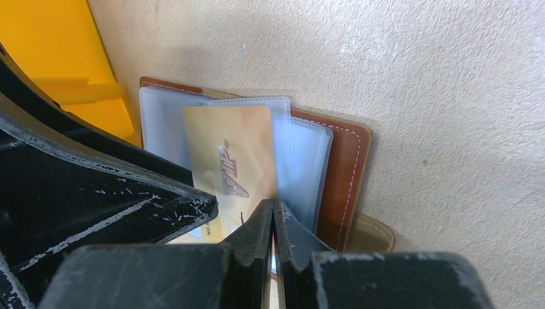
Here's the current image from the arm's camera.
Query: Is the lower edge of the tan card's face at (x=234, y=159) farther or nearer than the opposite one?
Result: farther
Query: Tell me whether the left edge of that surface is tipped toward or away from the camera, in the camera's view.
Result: away
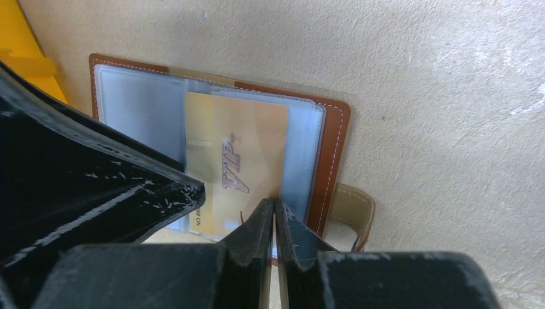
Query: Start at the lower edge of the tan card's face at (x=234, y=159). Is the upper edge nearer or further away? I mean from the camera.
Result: nearer
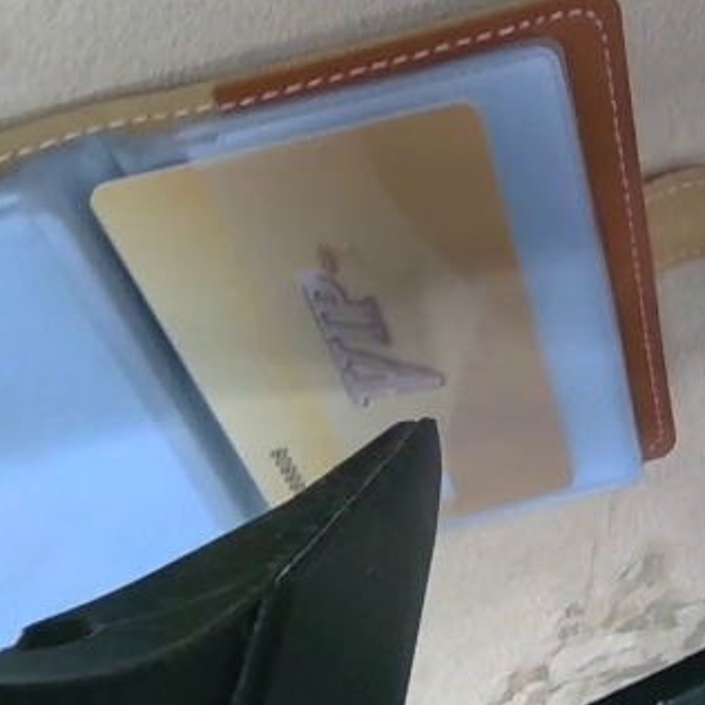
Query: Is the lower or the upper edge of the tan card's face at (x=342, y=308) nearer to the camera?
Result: upper
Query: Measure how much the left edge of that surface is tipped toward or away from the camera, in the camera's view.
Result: toward by 8°
